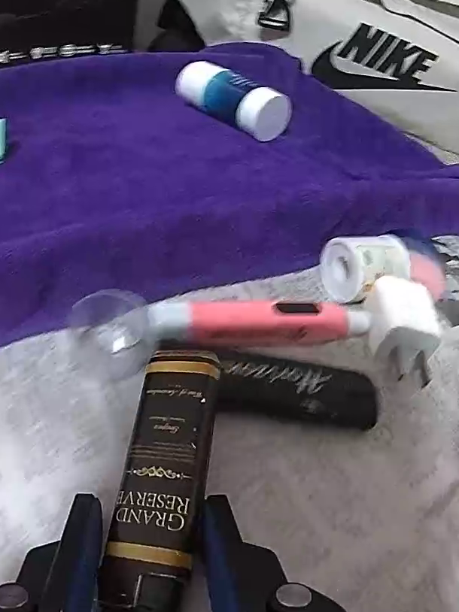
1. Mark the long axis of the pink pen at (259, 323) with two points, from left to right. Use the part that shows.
(147, 324) and (370, 325)
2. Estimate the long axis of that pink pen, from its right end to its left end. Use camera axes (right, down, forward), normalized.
x=-0.95, y=0.00, z=-0.30
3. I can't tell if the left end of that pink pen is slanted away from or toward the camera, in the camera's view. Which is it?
toward the camera
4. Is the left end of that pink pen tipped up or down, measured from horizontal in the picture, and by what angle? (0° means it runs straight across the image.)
0 degrees
